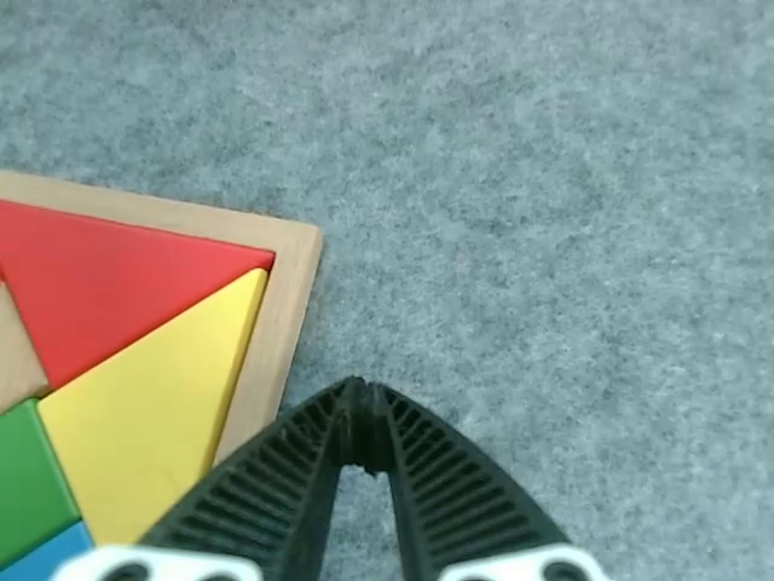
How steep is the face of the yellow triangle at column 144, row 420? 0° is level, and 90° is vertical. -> 1 degree
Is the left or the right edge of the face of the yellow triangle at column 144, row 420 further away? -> the left edge
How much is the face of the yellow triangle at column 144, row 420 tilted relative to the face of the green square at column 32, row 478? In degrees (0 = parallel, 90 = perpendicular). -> 3 degrees
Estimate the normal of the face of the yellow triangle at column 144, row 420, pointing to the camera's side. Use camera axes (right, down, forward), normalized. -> (-0.09, -0.27, -0.96)
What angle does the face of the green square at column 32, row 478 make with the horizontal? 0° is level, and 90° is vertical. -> 4 degrees
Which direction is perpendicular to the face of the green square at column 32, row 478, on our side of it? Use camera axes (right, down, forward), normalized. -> (-0.06, -0.30, -0.95)
